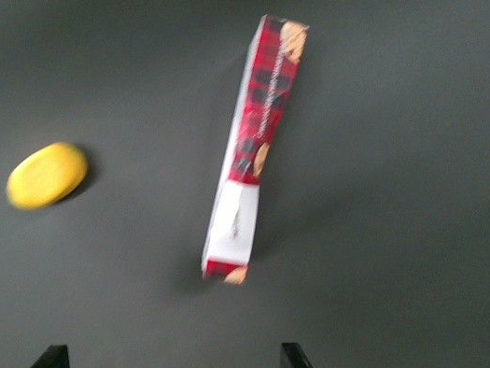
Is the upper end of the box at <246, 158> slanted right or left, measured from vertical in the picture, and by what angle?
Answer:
Right by 13°
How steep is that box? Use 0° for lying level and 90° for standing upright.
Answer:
1°
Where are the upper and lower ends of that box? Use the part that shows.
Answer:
<279, 17> and <218, 280>
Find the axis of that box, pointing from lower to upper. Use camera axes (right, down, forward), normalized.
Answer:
x=0.22, y=-0.97, z=0.01
